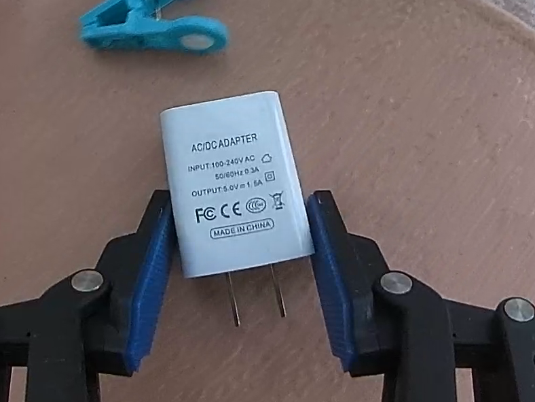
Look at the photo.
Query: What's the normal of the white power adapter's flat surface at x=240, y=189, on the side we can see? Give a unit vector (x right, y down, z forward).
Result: x=0.09, y=-0.11, z=-0.99
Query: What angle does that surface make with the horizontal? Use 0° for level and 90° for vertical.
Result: 4°.
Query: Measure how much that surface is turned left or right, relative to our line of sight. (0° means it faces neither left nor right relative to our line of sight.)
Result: Right by 2°.
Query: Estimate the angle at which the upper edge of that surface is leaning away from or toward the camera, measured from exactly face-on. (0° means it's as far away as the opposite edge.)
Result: Away by 8°.
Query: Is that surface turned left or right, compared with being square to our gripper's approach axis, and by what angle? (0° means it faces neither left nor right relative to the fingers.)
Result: Right by 2°.
